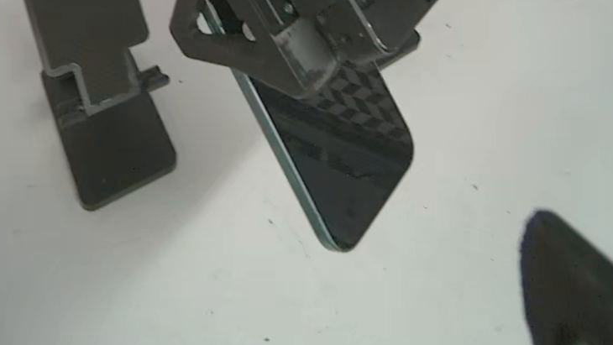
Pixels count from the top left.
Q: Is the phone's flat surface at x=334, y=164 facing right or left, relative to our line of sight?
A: Right
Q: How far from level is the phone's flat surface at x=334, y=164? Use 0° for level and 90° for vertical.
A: 21 degrees
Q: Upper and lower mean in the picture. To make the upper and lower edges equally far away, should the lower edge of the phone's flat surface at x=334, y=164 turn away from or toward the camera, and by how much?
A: Turn it 14 degrees away from the camera
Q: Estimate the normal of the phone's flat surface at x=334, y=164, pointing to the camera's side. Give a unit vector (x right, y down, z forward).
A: x=0.46, y=-0.19, z=-0.87
